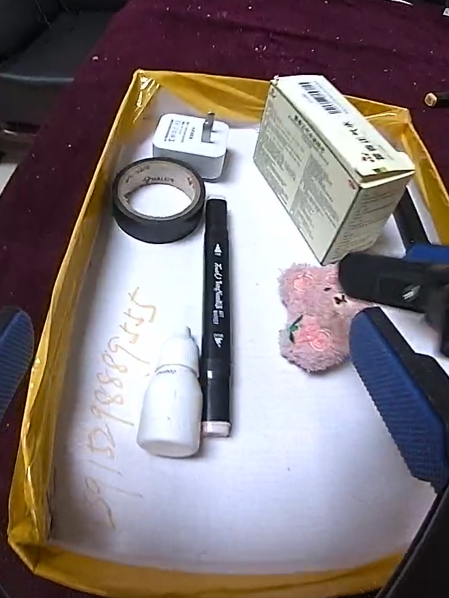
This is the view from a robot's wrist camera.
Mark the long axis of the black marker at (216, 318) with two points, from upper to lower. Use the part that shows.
(215, 198) and (216, 438)
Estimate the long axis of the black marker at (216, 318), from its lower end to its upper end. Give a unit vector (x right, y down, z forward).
x=-0.02, y=-0.87, z=0.50
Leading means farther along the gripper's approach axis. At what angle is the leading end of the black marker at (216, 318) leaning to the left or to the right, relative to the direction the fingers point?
Right by 2°.
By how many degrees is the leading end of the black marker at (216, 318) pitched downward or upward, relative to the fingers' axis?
Up by 31°.
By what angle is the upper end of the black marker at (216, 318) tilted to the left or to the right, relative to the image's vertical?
0°.
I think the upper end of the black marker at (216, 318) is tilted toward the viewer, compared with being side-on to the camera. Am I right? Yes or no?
No.
